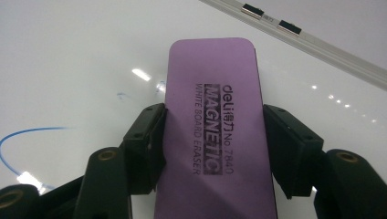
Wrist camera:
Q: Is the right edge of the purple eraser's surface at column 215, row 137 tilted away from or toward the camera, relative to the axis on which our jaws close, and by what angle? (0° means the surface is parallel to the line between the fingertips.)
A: toward the camera by 5 deg
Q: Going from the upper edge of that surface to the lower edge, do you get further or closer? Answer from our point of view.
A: closer
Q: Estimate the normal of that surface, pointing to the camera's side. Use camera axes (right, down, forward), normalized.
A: (-0.08, -0.37, -0.93)
